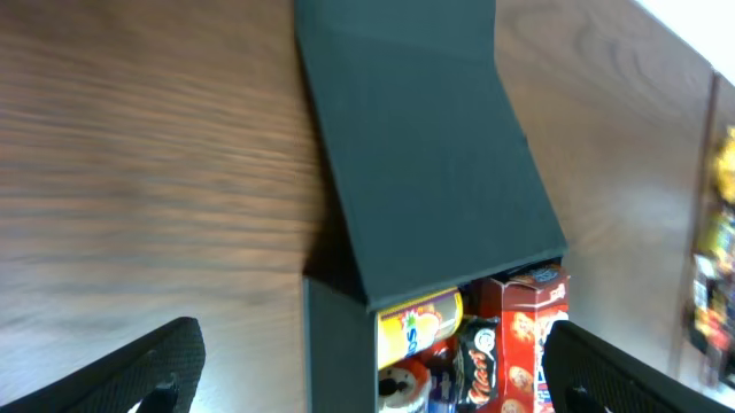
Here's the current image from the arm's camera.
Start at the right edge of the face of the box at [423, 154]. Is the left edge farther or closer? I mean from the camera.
Closer.
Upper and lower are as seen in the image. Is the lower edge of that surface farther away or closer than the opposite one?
Closer.
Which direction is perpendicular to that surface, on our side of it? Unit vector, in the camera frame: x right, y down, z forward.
(0.51, -0.34, -0.79)
